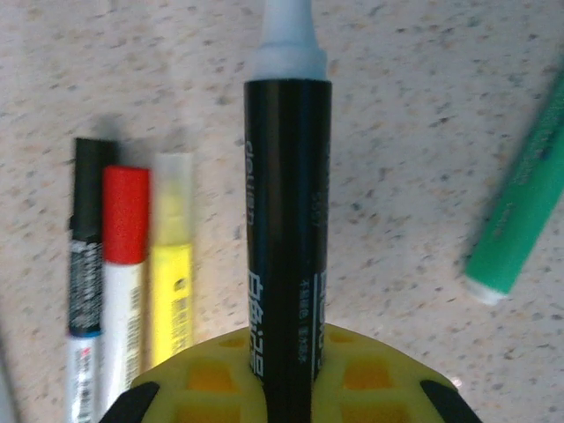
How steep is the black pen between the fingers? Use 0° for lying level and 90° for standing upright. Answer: 5 degrees
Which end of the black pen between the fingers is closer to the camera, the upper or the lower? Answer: The upper end
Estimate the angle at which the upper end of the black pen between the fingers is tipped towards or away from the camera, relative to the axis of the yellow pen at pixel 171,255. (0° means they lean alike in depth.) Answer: 6 degrees towards the camera
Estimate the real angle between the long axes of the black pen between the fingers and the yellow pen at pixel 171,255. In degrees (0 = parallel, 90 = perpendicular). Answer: 6 degrees
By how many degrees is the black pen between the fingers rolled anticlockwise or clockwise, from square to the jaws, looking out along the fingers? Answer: 2 degrees clockwise
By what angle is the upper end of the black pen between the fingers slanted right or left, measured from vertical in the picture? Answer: 1 degree right
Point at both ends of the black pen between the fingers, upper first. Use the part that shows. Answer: 291,0 and 283,422
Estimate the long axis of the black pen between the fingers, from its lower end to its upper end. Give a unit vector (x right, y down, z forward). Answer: x=0.01, y=-0.98, z=-0.20
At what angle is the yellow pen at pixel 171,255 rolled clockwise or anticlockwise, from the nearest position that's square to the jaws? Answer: 3 degrees clockwise
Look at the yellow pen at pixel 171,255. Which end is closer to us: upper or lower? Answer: The upper end
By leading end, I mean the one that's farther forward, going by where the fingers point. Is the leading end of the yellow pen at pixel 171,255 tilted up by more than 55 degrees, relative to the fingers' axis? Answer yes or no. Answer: Yes
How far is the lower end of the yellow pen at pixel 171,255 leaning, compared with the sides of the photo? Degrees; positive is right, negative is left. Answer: 0
